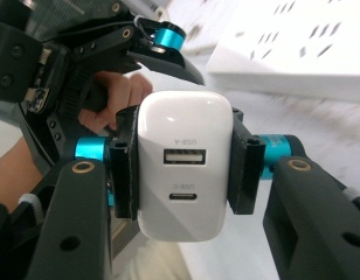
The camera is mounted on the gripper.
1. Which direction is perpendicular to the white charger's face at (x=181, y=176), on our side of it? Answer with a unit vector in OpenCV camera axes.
(0.01, 0.23, -0.97)
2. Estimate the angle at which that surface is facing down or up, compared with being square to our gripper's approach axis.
5° up
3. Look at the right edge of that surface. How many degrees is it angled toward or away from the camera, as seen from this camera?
1° away from the camera
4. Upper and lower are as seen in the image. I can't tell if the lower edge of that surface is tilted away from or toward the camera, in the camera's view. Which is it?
away from the camera
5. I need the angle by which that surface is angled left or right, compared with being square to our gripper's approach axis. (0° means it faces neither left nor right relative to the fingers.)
5° left
